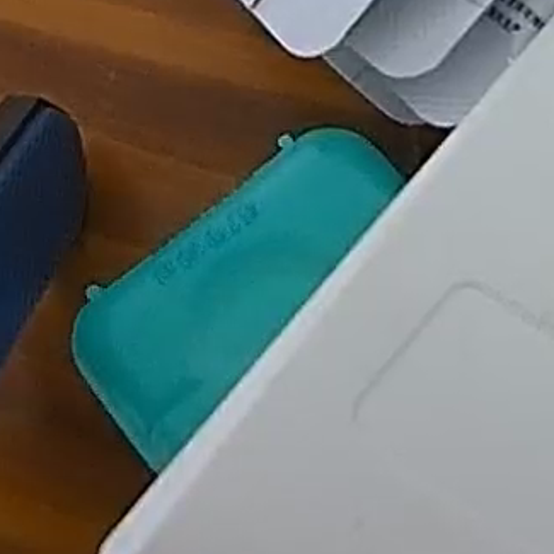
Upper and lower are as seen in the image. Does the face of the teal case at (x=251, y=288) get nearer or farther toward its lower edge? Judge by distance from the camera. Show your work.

Normal (right, down, forward): [-0.27, -0.23, -0.94]
Result: nearer

